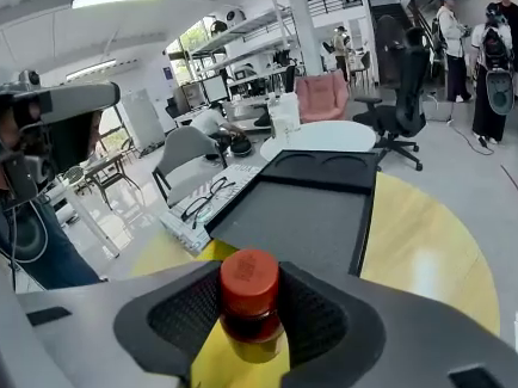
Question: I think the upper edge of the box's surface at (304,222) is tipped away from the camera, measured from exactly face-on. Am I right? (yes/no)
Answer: Yes

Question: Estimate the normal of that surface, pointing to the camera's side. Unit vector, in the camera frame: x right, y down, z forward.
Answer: x=-0.24, y=-0.76, z=-0.60

